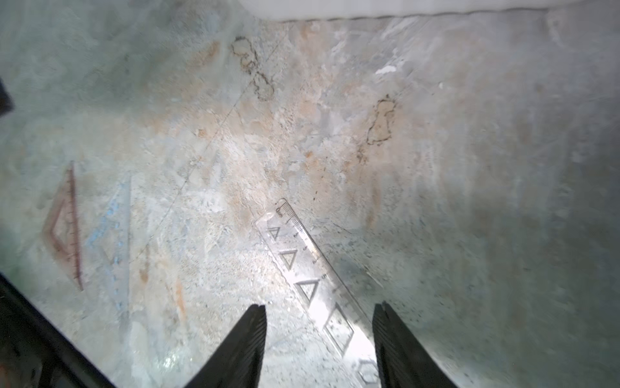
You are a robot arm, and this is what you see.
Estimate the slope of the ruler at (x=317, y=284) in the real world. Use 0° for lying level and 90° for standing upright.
0°.
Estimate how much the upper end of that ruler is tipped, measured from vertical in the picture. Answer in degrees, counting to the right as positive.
-33
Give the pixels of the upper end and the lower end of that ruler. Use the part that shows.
(x=268, y=208) and (x=381, y=384)
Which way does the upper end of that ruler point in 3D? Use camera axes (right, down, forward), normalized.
x=-0.58, y=-0.79, z=0.20
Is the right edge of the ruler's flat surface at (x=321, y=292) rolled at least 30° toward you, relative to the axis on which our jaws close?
No.
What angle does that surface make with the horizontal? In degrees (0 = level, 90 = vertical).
0°.
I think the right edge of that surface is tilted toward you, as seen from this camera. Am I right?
Yes.
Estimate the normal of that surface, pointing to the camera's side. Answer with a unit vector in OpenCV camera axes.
x=-0.30, y=-0.02, z=-0.95
